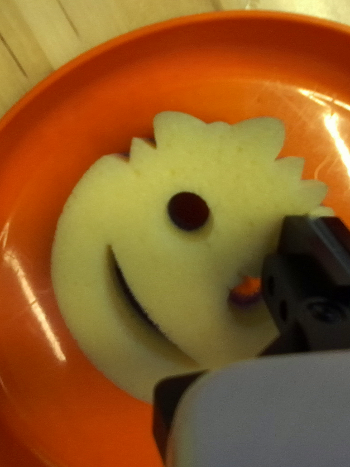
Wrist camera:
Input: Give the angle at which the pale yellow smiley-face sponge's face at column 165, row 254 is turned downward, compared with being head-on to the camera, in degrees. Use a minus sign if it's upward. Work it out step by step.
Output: Normal (right, down, forward): [-0.09, 0.08, -0.99]
Result: 7
